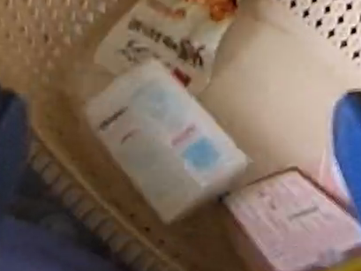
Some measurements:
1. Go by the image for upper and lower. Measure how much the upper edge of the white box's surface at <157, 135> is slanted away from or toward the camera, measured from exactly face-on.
9° away from the camera.
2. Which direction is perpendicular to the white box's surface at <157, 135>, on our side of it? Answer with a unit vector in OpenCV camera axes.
x=0.04, y=-0.16, z=-0.99
